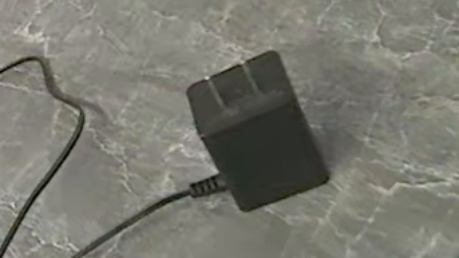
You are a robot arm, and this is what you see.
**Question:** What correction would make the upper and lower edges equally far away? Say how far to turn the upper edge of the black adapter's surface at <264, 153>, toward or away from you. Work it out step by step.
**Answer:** Normal (right, down, forward): x=0.22, y=0.69, z=-0.69
Result: turn it 47° away from me

